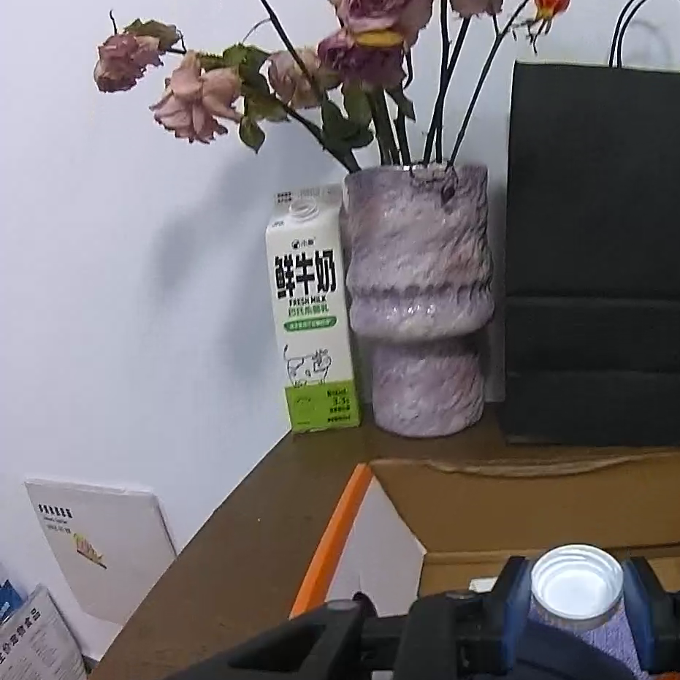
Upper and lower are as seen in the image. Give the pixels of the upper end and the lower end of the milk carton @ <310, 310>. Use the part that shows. <299, 189> and <329, 430>
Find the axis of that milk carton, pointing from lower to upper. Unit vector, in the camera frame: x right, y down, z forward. (-0.15, -0.97, -0.20)
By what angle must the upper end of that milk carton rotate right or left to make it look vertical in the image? turn it 7 degrees right
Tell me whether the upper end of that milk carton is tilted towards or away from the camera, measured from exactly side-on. towards
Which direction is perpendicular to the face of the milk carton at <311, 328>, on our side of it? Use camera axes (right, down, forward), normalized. (-0.14, 0.23, -0.96)
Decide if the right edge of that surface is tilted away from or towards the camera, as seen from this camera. towards
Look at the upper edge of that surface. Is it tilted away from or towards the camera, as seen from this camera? towards
